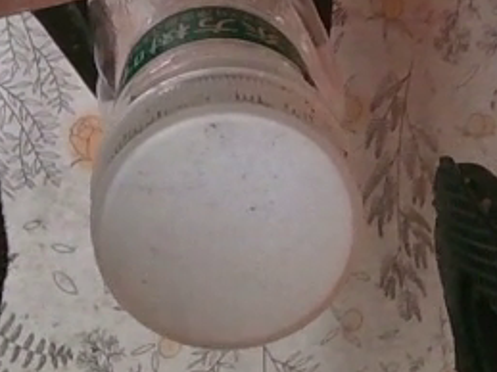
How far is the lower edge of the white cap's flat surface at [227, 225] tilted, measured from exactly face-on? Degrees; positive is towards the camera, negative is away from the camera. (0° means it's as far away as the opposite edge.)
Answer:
-32
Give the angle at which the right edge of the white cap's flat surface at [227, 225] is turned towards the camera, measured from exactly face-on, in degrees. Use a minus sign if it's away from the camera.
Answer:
-4
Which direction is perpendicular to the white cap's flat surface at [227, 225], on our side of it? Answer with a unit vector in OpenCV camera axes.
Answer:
x=0.09, y=0.49, z=-0.87
